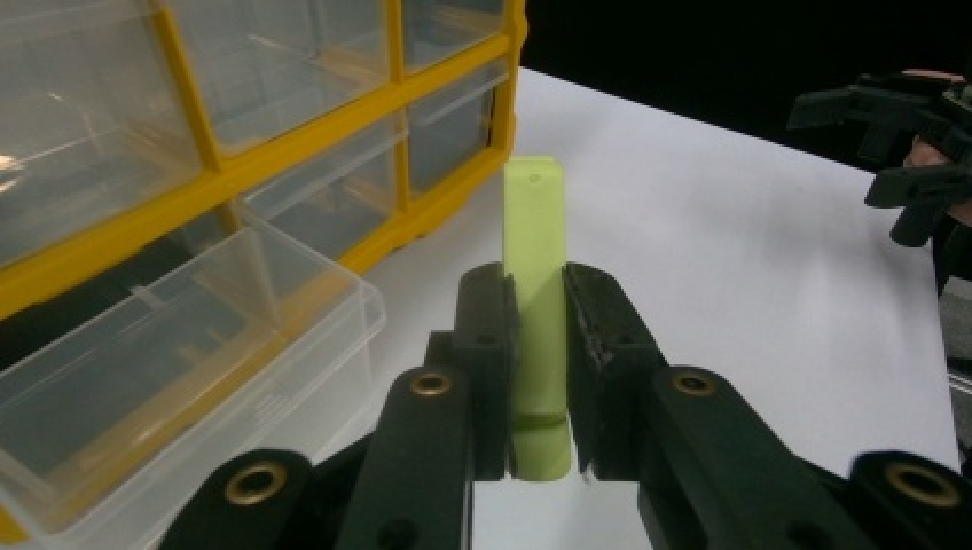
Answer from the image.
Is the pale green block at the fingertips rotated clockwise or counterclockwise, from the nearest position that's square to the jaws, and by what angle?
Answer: Counterclockwise by 1°.
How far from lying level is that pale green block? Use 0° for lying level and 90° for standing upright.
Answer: 37°.
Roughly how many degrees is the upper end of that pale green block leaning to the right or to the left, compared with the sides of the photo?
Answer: To the left by 2°.
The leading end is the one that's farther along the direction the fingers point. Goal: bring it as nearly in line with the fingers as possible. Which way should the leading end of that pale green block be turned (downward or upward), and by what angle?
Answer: Turn it downward by 63°.
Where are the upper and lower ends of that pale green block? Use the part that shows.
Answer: column 535, row 158 and column 544, row 480
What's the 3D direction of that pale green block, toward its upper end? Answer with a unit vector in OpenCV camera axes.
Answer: (-0.01, -0.99, 0.15)
